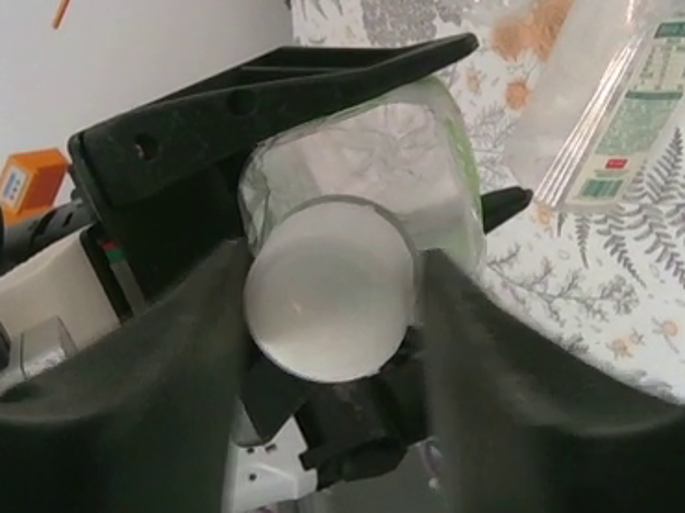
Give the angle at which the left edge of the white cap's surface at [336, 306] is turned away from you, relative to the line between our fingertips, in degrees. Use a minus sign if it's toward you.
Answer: -2
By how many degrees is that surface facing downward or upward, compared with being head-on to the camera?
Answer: down by 17 degrees
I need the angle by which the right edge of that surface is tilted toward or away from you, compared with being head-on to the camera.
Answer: away by 2 degrees
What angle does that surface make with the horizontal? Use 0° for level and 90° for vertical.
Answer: 63 degrees
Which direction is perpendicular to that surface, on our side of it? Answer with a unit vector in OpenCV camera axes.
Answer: [0.04, 0.23, -0.97]
